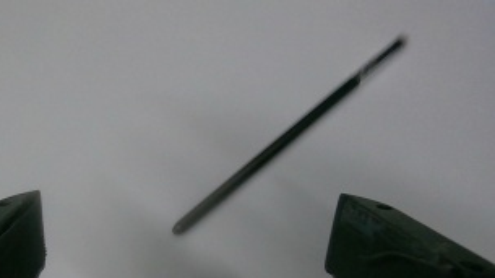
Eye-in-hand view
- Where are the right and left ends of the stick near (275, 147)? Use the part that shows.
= (406, 36) and (174, 233)
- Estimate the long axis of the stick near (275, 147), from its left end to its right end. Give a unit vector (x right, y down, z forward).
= (0.70, -0.59, 0.39)
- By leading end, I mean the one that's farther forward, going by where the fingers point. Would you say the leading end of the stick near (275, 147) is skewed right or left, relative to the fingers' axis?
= right
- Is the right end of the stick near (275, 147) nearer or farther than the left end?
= farther
